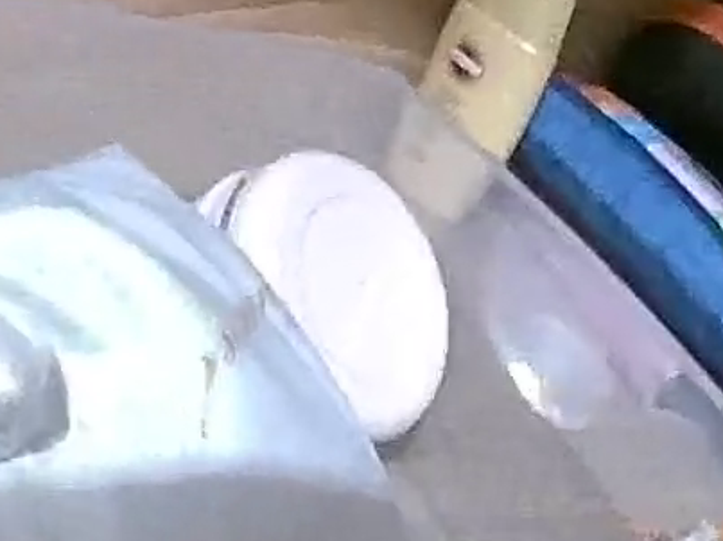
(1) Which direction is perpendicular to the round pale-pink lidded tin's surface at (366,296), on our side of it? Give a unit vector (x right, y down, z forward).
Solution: [0.74, -0.23, -0.63]
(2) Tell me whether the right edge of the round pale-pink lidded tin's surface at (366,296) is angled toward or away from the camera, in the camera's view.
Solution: Away from the camera
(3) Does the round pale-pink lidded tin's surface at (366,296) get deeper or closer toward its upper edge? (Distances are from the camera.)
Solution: Deeper
